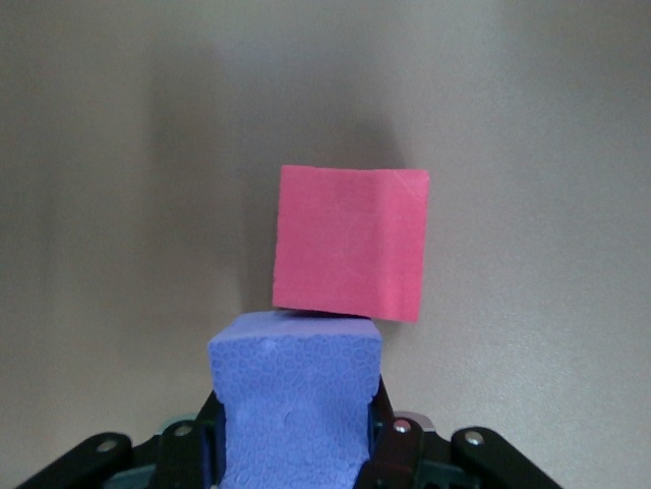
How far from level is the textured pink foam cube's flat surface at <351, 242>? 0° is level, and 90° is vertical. 1 degree
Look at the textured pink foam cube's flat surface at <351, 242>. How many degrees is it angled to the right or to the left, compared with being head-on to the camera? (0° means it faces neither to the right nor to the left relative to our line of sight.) Left by 8 degrees
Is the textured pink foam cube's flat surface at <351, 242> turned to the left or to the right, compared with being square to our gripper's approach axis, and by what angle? Left by 12 degrees
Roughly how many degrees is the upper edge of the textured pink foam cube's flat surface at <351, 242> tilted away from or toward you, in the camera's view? Away by 1 degree
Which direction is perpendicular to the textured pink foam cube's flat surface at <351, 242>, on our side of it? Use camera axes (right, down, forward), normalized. (-0.20, -0.01, -0.98)
